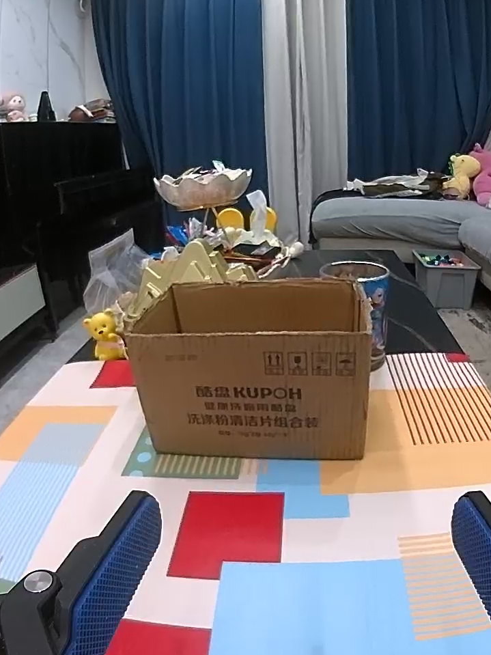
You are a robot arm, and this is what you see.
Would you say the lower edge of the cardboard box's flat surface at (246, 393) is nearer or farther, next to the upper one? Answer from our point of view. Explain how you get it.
Normal (right, down, forward): [-0.18, 0.43, -0.88]
Result: farther
